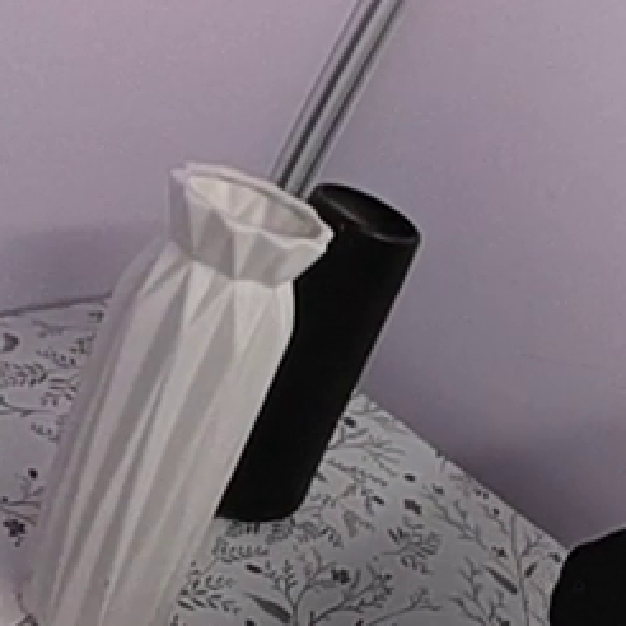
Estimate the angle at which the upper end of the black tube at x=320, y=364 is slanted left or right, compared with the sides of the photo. 22 deg right.
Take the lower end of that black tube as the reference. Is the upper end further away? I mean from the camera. Nope.
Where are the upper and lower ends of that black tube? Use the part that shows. x=387, y=202 and x=258, y=528
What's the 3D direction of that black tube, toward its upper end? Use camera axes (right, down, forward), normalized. (0.34, -0.87, -0.37)
